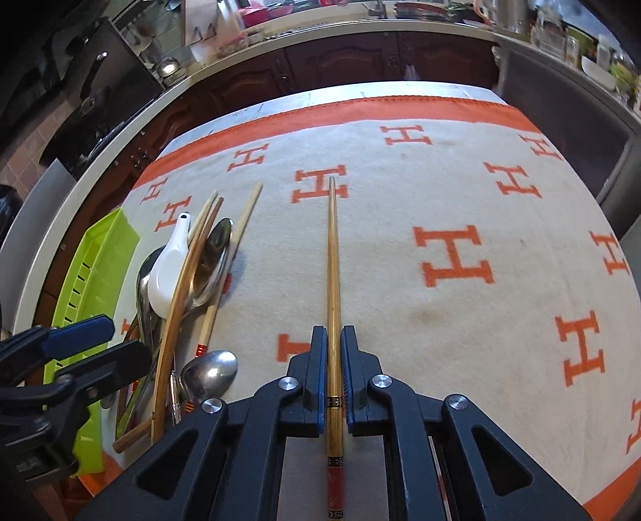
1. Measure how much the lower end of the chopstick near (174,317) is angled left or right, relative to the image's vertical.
left by 14°
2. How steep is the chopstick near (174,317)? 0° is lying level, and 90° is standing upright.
4°
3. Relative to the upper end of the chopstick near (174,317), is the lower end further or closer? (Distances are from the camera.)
closer
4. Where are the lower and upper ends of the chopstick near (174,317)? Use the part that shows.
(157,443) and (218,195)
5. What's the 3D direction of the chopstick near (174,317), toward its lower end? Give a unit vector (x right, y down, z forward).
(-0.13, 0.88, -0.46)
